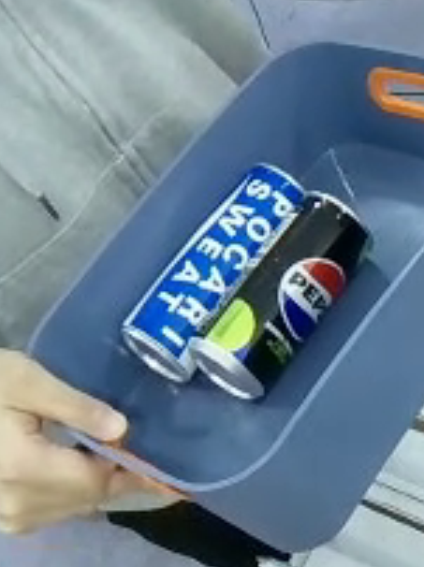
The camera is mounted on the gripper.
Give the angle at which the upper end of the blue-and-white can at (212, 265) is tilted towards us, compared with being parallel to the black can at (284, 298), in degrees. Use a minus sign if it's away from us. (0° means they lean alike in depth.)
-2
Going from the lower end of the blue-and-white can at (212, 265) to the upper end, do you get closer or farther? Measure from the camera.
farther
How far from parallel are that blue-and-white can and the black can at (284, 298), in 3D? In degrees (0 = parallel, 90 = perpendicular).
2 degrees
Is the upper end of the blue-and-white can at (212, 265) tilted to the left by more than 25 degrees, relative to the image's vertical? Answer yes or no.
no
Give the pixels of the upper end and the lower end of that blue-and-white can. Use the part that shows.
(288, 174) and (138, 359)
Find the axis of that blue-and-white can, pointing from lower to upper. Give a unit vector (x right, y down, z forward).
(0.60, -0.74, 0.31)
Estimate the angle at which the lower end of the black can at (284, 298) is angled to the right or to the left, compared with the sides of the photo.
to the left by 38 degrees
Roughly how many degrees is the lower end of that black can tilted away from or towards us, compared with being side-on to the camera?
towards us by 18 degrees
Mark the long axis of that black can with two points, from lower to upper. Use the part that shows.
(218, 385) and (352, 211)
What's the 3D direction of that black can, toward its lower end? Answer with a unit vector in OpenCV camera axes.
(-0.60, 0.75, -0.28)
